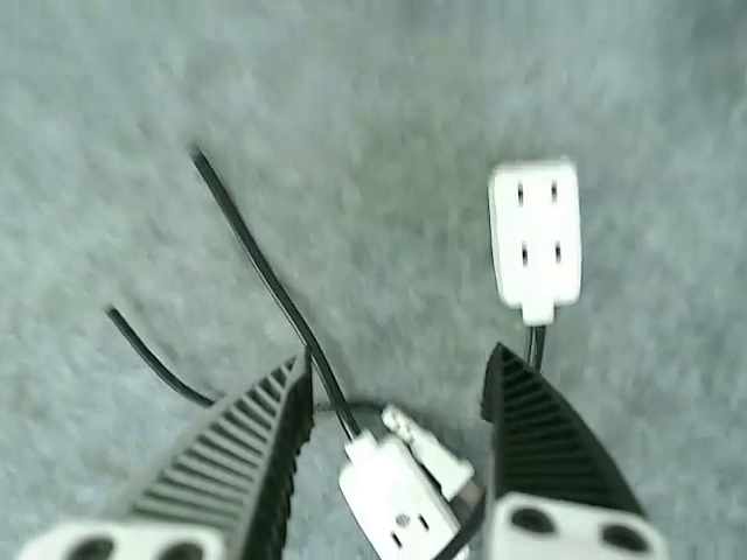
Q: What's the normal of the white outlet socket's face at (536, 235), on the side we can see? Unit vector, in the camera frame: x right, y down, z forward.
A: [-0.07, 0.15, -0.99]
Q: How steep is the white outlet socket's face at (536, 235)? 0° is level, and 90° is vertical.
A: 9°
